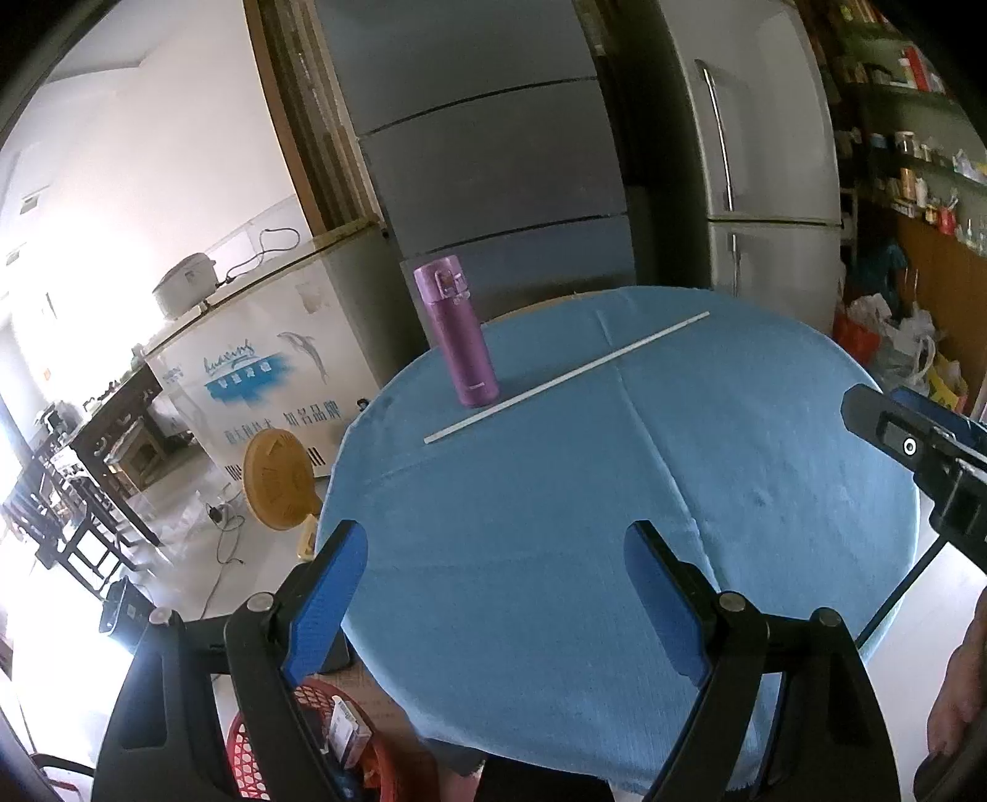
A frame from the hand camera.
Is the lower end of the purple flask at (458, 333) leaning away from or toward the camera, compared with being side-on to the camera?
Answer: away
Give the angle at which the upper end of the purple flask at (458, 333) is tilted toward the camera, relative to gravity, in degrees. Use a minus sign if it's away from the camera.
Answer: 2
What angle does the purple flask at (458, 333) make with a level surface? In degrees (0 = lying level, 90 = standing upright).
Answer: 88 degrees
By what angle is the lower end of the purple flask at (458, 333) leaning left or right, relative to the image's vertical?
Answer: 20 degrees right
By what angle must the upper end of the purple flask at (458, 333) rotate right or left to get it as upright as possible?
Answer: turn it 1 degree right
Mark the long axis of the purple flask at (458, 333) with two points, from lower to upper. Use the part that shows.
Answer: (484, 406) and (432, 261)
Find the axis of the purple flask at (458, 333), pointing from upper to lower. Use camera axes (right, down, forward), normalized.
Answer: x=0.26, y=0.77, z=0.58
